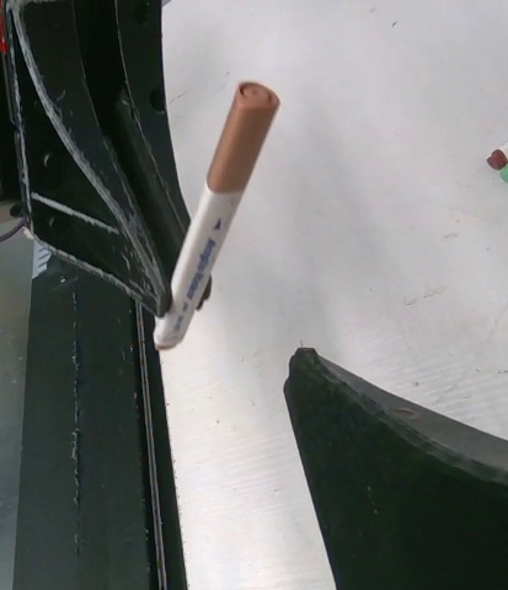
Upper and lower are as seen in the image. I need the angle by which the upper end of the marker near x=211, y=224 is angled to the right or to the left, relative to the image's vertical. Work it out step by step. Ends: upper x=261, y=85; lower x=165, y=352
Result: right by 20 degrees
